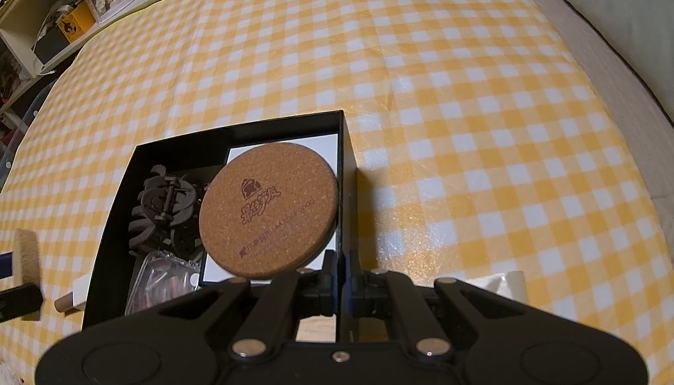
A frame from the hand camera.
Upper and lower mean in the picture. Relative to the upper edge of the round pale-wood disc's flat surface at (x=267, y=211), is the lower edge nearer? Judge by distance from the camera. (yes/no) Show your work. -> Normal (right, down, forward): (-0.20, -0.49, -0.85)
Result: yes
